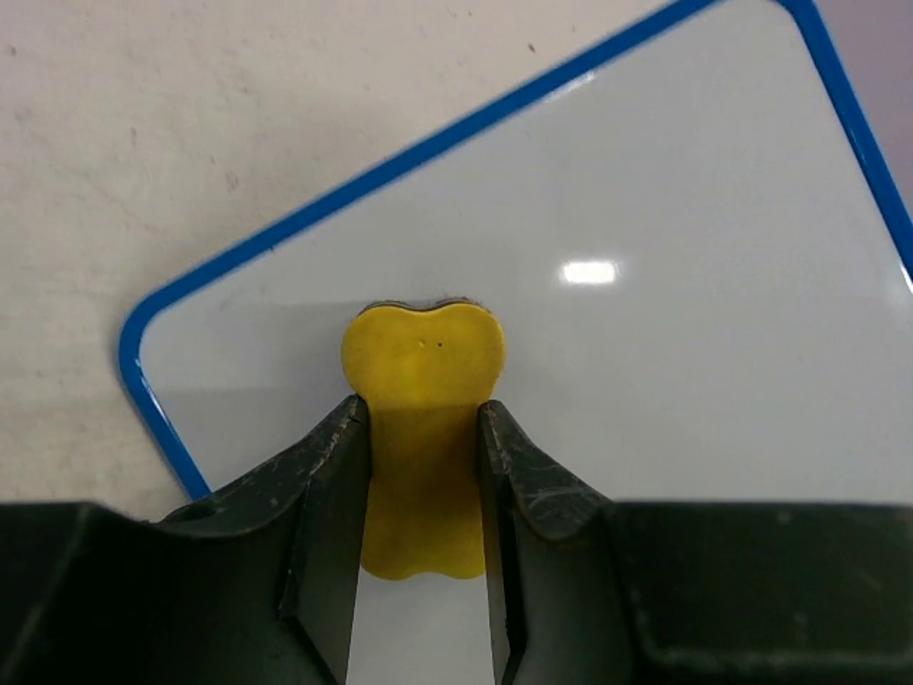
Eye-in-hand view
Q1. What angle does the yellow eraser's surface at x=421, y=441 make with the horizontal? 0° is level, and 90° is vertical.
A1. 43 deg.

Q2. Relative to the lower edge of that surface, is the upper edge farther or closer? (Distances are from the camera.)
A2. Closer.

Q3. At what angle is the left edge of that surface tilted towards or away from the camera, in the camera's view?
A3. Towards by 4 deg.

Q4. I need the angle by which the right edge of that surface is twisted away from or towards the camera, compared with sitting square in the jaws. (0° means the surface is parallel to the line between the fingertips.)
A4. Away by 6 deg.

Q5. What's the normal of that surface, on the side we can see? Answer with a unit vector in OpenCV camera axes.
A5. [0.12, 0.17, -0.98]

